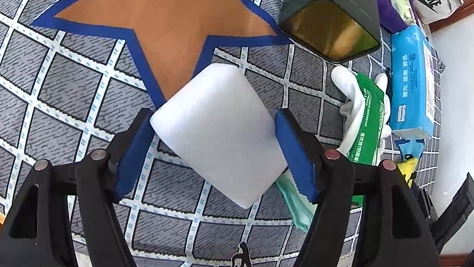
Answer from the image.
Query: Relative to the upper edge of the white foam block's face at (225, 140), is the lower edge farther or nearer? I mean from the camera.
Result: Farther.
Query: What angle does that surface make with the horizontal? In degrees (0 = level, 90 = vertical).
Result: 15°.
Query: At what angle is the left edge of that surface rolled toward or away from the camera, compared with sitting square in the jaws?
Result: Toward by 21°.
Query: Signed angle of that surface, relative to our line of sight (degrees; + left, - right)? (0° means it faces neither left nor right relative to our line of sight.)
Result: -27
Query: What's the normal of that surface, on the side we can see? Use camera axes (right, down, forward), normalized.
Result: (0.46, 0.33, -0.82)
